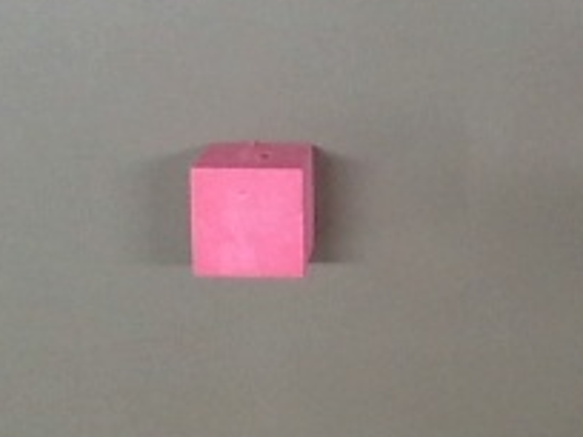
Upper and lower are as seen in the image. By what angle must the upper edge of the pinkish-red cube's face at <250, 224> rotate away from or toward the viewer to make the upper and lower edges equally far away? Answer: Turn it 18 deg away from the viewer.
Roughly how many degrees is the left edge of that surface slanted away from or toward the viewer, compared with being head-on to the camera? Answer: 8 deg away.
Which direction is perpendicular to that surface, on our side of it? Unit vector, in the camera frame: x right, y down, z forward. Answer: (-0.09, 0.31, -0.95)
